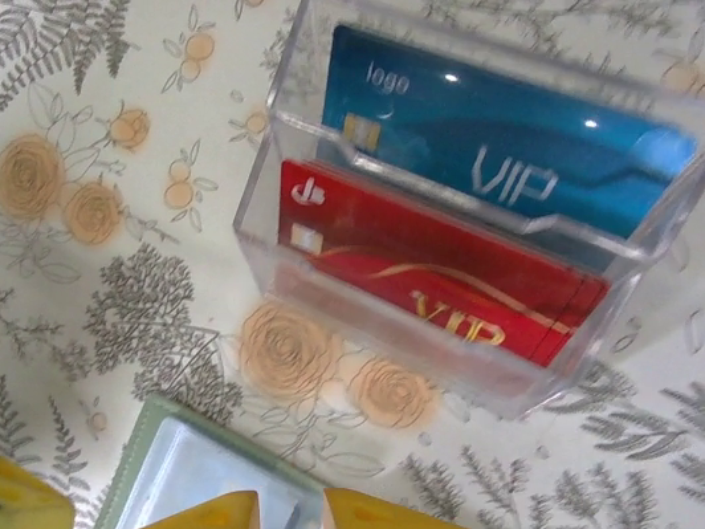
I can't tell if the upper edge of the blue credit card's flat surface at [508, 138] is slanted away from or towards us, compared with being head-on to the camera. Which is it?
Towards.
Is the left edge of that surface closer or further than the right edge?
Further.
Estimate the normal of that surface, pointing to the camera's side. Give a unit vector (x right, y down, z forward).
(-0.43, 0.54, -0.72)
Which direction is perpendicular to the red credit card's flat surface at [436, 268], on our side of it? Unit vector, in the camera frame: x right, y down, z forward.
(-0.40, 0.52, -0.75)
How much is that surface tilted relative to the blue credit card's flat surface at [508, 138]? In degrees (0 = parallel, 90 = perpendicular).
3°.
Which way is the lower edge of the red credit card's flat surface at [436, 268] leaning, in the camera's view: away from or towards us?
Away.
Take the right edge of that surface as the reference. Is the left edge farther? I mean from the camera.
Yes.
